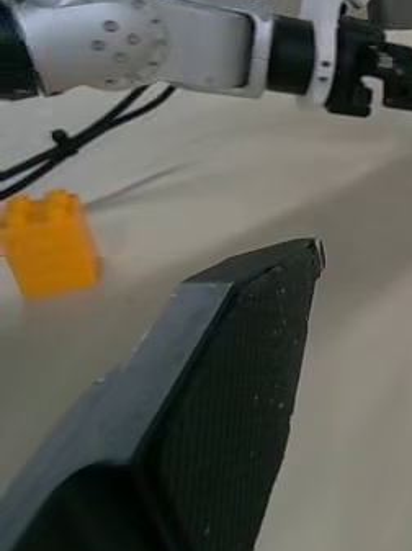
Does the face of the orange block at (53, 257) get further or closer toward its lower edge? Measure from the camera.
further
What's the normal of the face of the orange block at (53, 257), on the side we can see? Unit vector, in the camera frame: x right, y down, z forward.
x=0.15, y=0.53, z=-0.84
